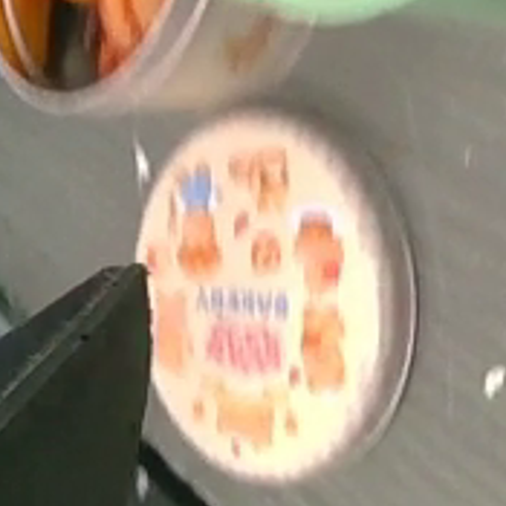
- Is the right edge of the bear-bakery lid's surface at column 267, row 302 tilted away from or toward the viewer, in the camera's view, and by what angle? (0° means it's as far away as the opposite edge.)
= 46° toward
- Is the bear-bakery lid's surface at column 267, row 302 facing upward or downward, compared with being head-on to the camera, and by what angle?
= 7° down
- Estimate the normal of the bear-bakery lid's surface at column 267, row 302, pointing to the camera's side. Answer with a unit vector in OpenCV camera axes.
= x=-0.73, y=0.05, z=-0.68
